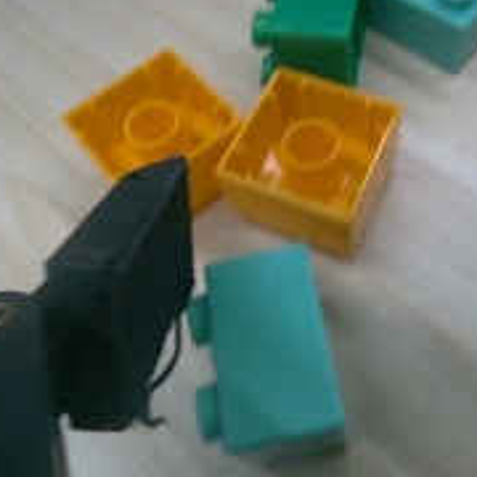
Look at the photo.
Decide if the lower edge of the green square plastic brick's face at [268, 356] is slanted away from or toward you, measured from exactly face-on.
Toward
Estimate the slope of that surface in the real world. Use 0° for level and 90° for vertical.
2°
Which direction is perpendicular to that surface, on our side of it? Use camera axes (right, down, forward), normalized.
x=-0.15, y=-0.44, z=-0.89
